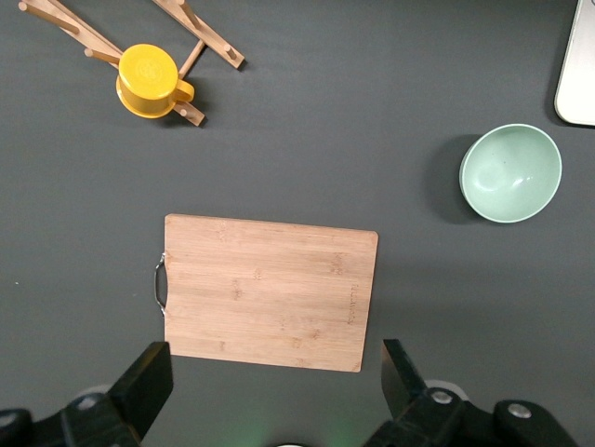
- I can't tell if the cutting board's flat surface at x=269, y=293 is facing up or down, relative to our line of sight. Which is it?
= down
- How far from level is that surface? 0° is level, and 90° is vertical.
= 0 degrees
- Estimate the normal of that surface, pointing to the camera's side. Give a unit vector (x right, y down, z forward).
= (-0.04, 0.18, -0.98)
